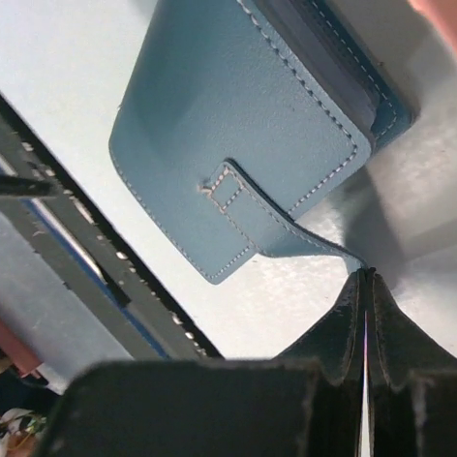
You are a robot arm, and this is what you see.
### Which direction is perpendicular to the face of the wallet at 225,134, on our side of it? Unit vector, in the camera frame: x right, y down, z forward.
(-0.67, 0.48, -0.57)

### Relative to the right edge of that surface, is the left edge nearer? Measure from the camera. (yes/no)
No

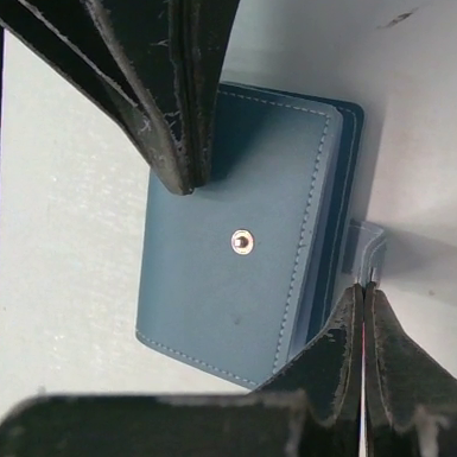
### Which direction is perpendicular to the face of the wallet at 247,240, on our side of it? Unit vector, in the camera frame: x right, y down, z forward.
(-0.52, 0.11, -0.85)

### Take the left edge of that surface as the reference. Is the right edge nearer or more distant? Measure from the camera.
Nearer

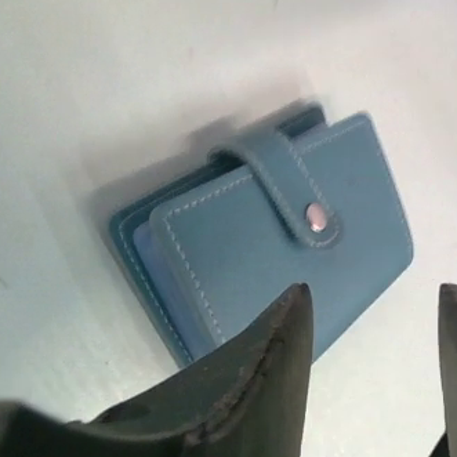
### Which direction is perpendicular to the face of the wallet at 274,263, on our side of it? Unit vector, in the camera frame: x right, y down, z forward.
(0.60, -0.07, -0.80)

